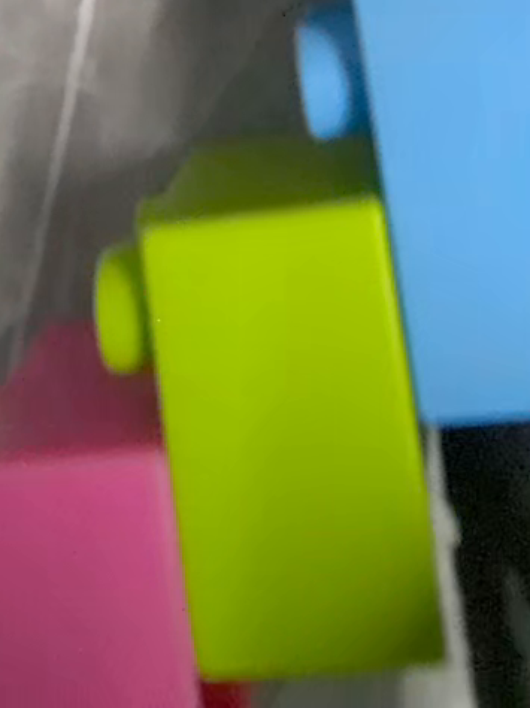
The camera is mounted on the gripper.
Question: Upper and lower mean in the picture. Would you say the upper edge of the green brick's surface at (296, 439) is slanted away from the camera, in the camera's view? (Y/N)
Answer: N

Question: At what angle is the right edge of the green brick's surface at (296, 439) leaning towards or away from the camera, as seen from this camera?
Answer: 7 degrees towards the camera

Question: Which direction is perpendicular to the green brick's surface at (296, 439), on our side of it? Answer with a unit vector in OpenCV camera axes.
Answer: [-0.13, 0.39, -0.91]

